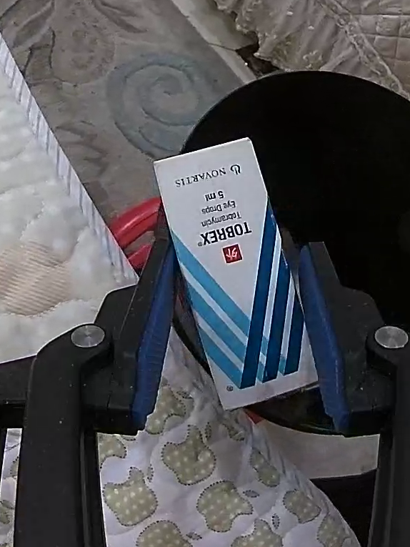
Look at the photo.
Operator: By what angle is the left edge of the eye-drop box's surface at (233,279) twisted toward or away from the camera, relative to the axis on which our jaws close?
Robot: toward the camera by 3°
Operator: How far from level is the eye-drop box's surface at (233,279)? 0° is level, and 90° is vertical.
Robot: 18°
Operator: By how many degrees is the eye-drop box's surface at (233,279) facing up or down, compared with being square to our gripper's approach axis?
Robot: up by 32°
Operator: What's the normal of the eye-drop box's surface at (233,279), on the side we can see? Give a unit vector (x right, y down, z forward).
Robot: (0.00, -0.01, -1.00)
